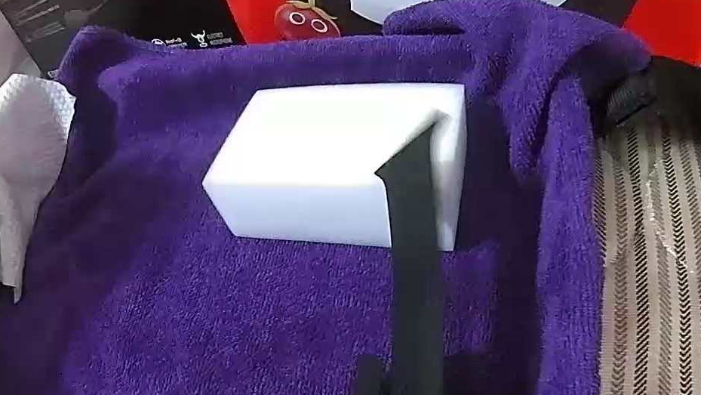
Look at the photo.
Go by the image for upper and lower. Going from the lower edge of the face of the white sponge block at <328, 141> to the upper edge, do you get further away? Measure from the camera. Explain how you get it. Normal (right, down, forward): x=-0.23, y=-0.59, z=-0.77
Result: yep
